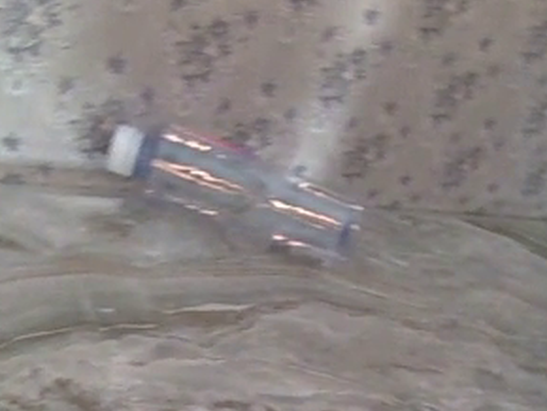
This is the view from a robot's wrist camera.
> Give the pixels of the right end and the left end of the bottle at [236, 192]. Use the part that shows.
[353, 245] and [113, 137]
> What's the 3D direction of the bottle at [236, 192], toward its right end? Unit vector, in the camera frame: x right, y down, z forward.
[0.82, 0.36, 0.44]
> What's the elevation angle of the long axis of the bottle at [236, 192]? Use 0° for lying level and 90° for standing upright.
12°
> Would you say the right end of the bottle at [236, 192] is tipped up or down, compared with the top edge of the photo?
Down
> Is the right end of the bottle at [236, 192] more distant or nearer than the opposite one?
More distant
